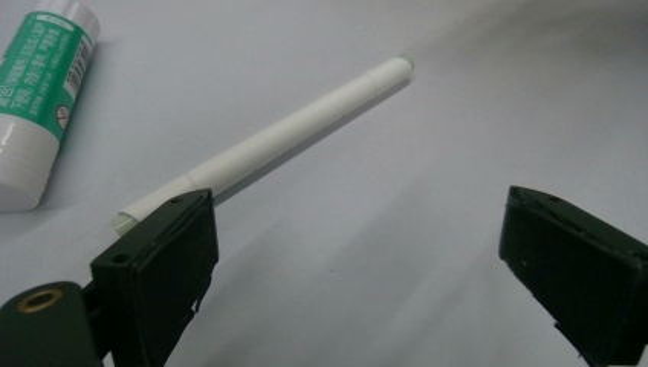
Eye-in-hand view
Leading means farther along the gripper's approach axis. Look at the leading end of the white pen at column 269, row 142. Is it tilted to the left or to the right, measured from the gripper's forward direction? right
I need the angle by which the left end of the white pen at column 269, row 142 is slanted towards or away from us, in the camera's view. 22 degrees towards
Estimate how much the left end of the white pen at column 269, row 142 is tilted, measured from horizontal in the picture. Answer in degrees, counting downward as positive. 28
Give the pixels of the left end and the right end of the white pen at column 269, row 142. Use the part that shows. column 113, row 227 and column 414, row 63
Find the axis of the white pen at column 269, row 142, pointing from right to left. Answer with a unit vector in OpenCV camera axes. x=-0.78, y=0.50, z=-0.38
